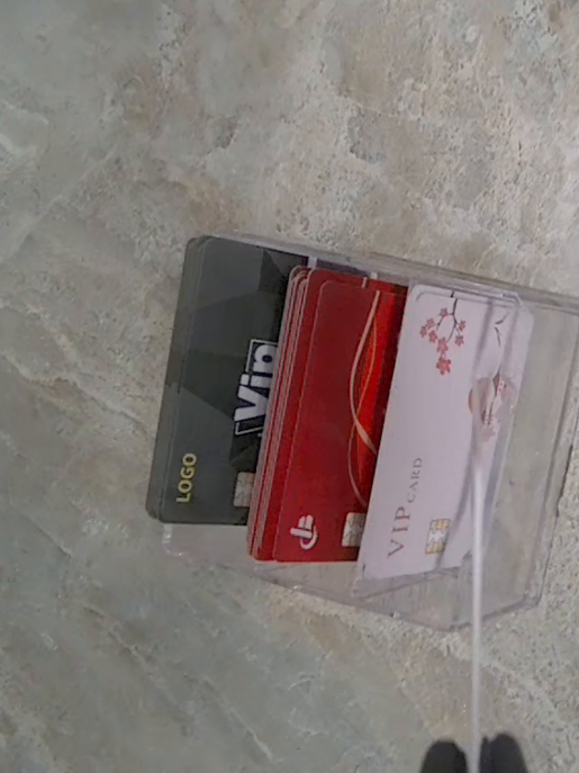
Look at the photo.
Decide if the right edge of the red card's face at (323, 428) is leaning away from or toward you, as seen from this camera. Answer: away
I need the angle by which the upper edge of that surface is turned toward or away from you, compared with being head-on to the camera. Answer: 17° toward
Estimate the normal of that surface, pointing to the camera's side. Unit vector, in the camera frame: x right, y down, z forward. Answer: x=0.28, y=0.23, z=-0.93
